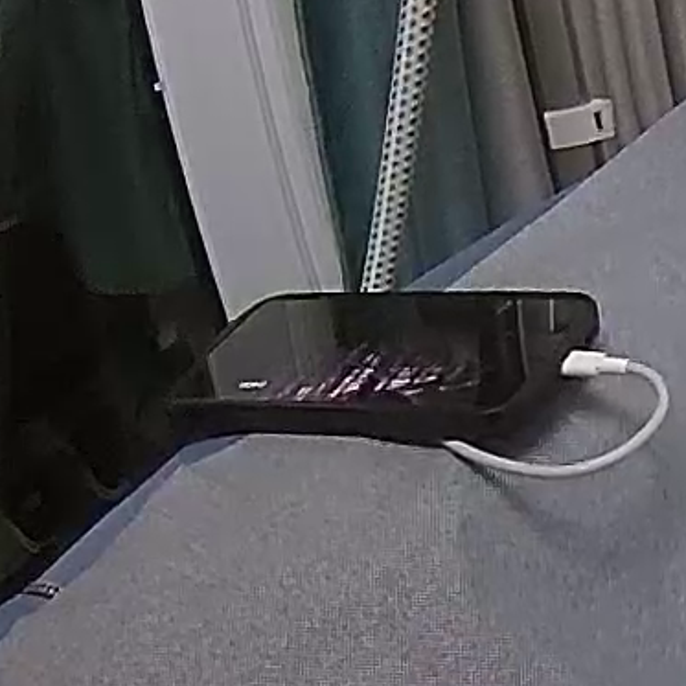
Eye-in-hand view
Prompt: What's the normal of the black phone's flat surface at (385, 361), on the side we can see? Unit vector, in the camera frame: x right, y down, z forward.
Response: (-0.28, -0.86, -0.43)

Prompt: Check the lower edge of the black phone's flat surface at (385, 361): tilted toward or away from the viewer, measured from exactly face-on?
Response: Toward the viewer.

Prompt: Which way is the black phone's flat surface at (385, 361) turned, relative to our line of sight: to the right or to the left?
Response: To the left.

